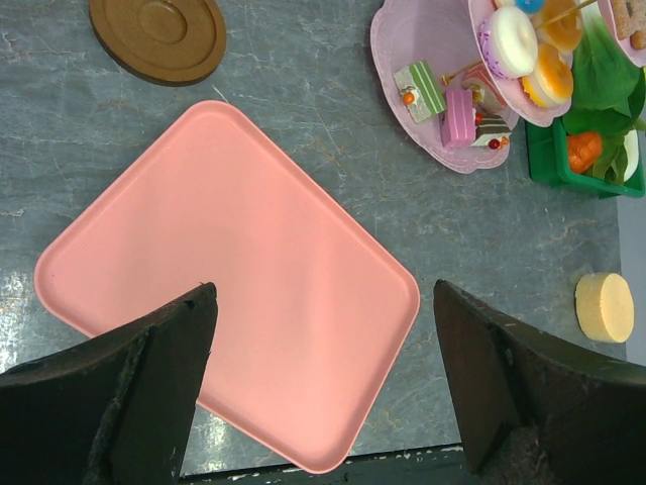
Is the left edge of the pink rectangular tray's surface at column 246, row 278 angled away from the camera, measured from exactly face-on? No.
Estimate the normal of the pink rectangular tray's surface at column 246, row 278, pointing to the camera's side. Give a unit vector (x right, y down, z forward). x=0.49, y=-0.12, z=-0.86
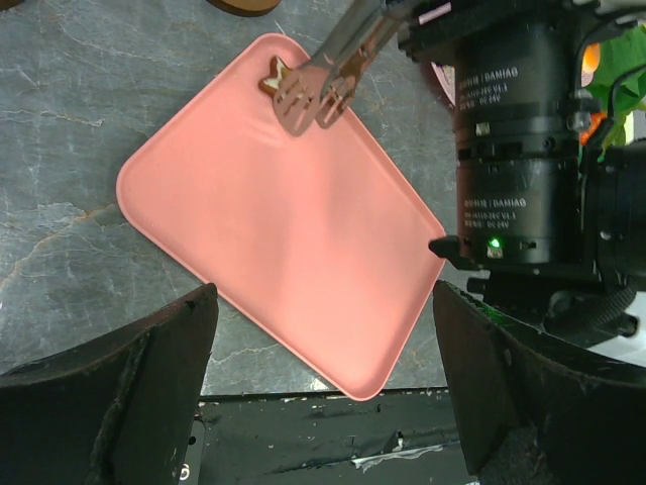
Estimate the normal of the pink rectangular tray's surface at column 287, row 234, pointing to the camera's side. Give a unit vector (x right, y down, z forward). x=0.57, y=-0.06, z=-0.82
